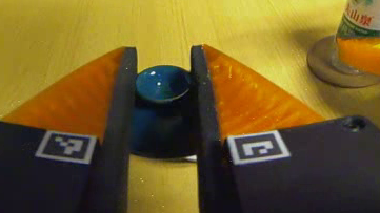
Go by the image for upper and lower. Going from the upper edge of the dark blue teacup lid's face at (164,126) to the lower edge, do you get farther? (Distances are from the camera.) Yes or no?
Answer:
No
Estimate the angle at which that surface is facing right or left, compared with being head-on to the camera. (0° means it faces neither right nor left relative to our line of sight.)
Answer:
Right by 1 degree
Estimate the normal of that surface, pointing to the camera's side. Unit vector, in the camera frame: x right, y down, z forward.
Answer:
x=0.06, y=-0.45, z=-0.89
